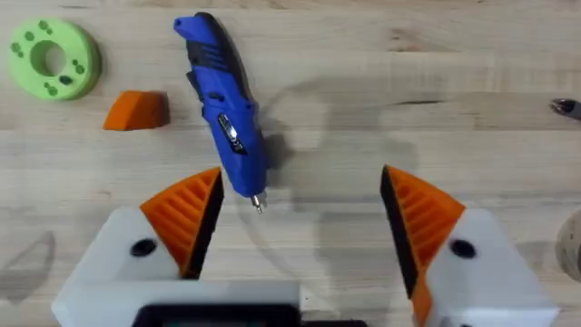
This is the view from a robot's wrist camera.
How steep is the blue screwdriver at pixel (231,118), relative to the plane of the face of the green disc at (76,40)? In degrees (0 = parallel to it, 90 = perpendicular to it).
4 degrees
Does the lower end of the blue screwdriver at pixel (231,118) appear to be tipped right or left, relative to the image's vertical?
Right
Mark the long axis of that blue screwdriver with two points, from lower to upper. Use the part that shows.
(262,212) and (197,13)
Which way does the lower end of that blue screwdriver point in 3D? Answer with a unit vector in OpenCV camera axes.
[0.30, 0.95, 0.09]
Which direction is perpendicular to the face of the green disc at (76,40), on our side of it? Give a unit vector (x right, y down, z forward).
[0.03, 0.15, -0.99]
